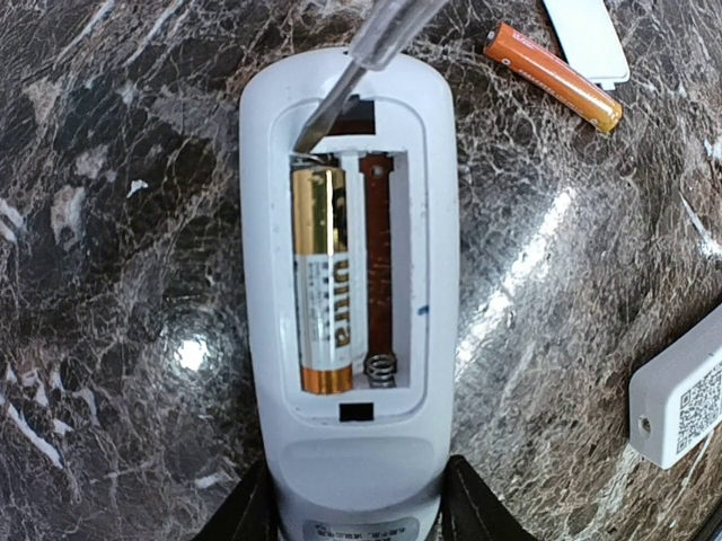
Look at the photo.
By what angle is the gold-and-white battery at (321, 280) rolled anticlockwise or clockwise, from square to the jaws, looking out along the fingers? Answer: 1 degree anticlockwise.
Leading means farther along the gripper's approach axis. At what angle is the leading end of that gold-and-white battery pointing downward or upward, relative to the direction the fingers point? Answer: 75 degrees upward.
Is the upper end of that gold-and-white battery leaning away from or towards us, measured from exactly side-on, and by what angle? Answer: 10 degrees towards us.
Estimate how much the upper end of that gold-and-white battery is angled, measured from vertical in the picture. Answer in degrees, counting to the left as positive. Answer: 3
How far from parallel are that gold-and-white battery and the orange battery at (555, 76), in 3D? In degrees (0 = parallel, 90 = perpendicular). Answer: 64 degrees.
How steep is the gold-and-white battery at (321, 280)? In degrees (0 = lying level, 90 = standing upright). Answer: 2 degrees.
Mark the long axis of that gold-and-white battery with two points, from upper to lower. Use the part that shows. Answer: (317, 165) and (327, 394)
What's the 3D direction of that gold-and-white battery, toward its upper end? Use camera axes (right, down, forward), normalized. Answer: [-0.03, -0.99, -0.14]
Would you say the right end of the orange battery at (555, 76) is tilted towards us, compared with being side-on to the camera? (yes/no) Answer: No.
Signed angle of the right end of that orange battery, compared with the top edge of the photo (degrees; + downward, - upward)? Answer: 36
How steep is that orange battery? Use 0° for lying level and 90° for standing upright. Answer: 1 degree.
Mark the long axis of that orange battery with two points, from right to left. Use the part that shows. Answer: (616, 124) and (489, 34)
